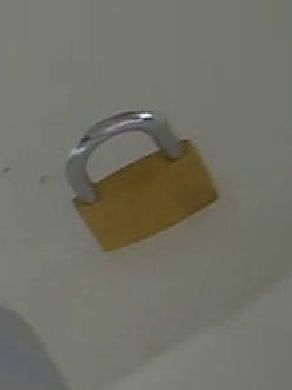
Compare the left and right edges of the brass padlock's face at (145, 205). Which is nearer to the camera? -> the left edge
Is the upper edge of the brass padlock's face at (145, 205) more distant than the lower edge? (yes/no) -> no
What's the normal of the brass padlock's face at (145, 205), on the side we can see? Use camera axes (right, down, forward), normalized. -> (0.30, 0.58, -0.75)
